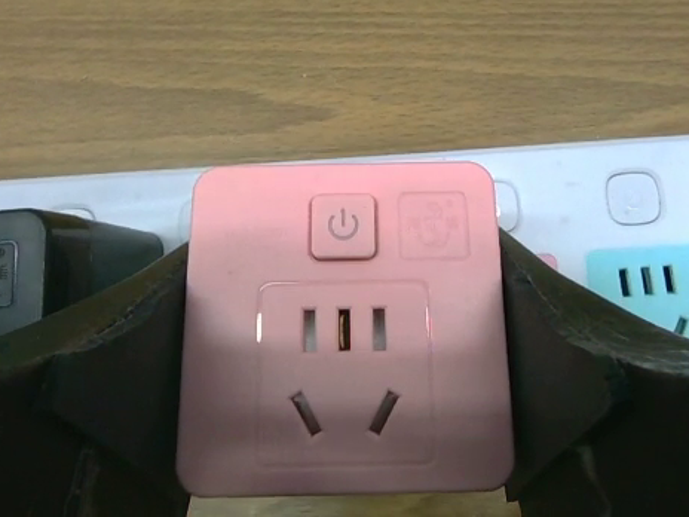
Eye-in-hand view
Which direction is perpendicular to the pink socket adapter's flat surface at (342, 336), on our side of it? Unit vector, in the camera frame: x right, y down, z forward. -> (-0.03, -0.20, -0.98)
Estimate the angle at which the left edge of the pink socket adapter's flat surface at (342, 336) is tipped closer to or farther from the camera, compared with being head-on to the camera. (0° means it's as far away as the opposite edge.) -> farther from the camera by 2 degrees
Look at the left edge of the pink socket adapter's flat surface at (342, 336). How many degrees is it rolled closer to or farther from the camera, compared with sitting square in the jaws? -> closer to the camera by 1 degree
